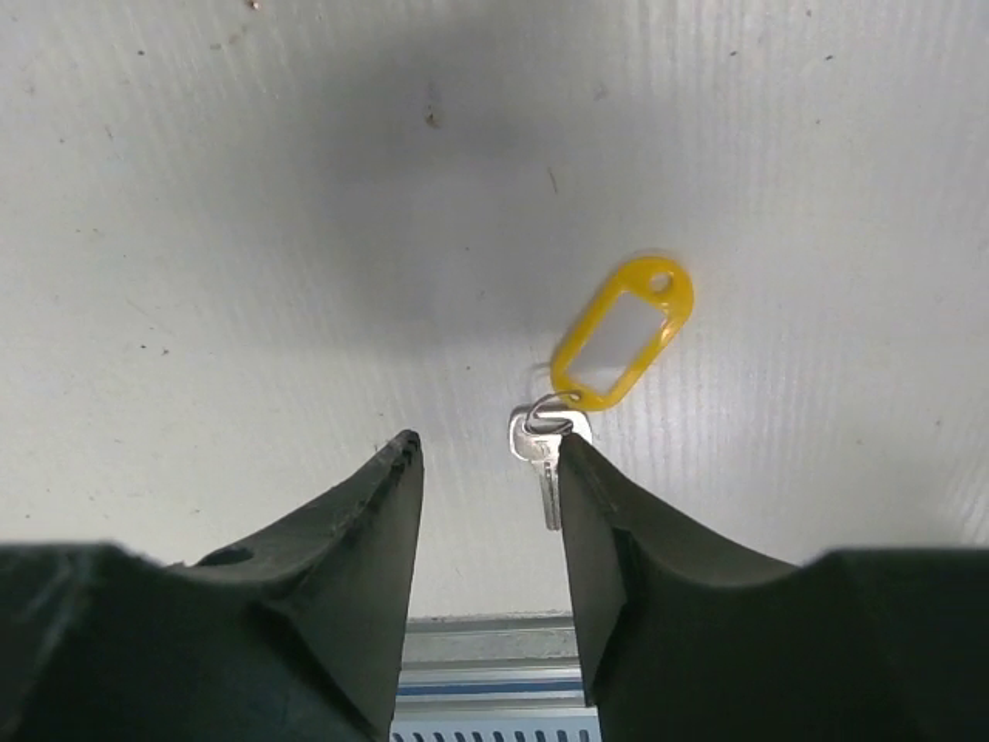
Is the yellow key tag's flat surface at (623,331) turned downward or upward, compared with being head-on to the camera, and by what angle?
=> Down by 31°.
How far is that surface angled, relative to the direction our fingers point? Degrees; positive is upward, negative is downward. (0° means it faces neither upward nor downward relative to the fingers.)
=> 15
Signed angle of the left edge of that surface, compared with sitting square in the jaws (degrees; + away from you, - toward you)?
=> 4
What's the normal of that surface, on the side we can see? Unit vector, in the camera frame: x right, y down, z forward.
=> [-0.07, 0.57, -0.82]
